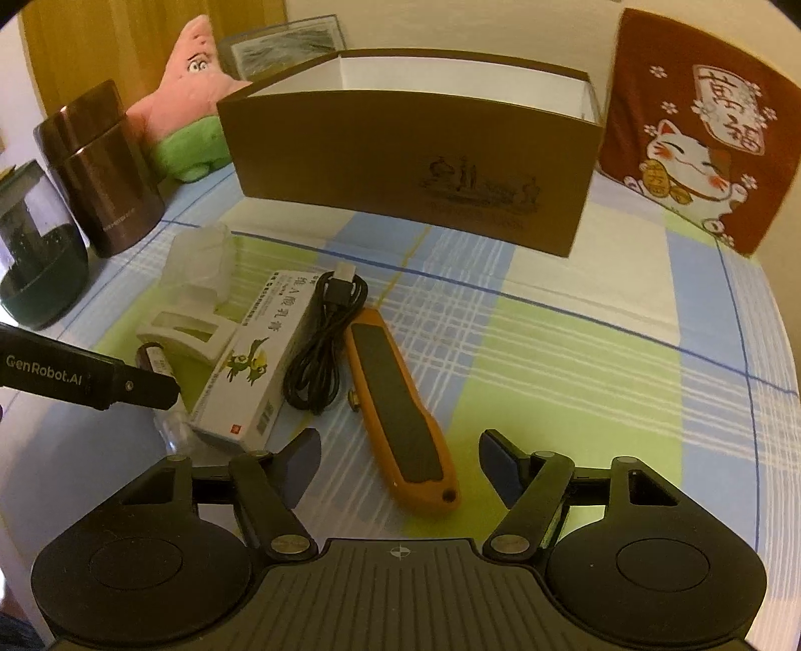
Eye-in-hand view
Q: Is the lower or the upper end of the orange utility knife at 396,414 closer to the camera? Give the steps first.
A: Ends: upper 355,311; lower 438,516
Axis, lower to upper (right, down, forward): (-0.33, -0.69, 0.65)
Result: The lower end
